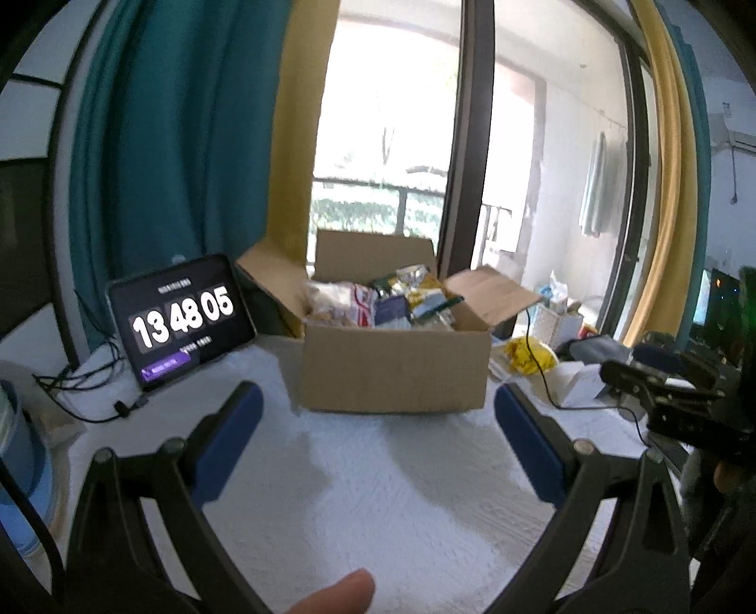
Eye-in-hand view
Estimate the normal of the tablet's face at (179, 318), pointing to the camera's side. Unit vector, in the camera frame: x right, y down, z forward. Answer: (0.81, -0.19, -0.56)
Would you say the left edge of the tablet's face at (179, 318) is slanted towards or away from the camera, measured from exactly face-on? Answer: towards the camera
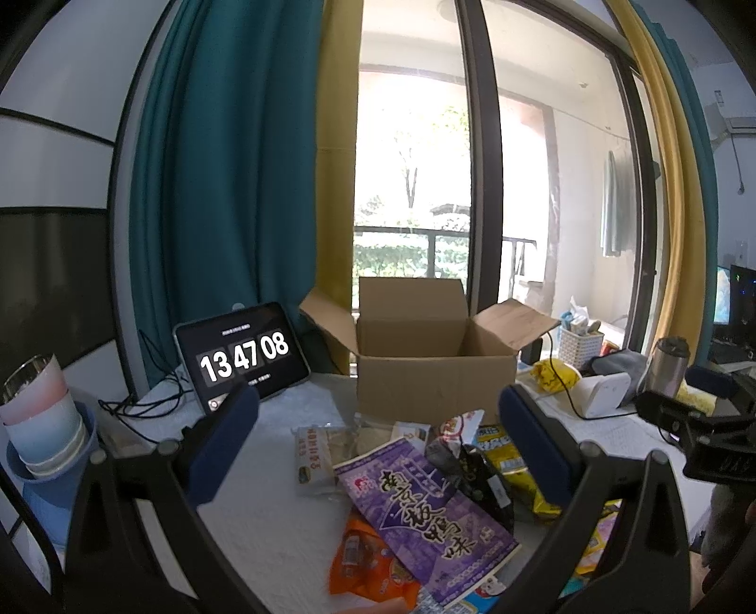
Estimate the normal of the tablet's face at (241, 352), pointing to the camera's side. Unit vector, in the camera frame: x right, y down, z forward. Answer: (0.71, -0.35, -0.62)
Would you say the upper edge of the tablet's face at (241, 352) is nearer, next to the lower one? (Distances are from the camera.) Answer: no
